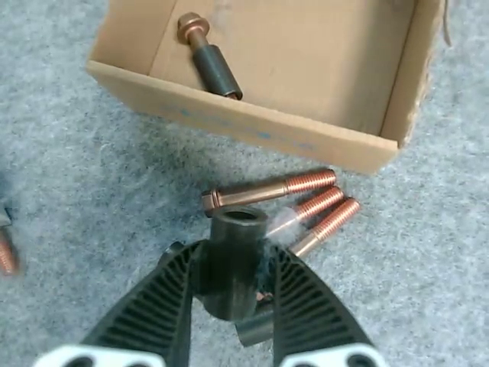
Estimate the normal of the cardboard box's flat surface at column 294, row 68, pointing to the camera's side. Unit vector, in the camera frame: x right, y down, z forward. x=-0.15, y=-0.16, z=-0.98
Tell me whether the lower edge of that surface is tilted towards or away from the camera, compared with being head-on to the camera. Towards
